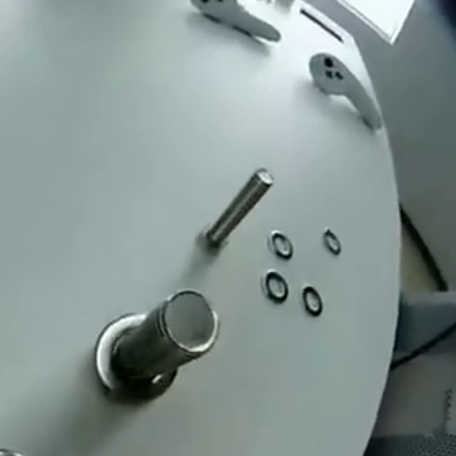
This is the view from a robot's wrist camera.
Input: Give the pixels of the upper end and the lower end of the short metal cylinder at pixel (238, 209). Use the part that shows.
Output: (268, 172) and (206, 246)
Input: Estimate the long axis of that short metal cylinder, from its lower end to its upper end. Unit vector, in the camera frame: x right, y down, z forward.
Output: [0.47, -0.50, -0.73]
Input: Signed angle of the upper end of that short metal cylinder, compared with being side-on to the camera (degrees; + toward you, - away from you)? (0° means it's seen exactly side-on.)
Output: 45
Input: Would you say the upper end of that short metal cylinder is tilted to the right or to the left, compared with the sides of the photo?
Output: Right
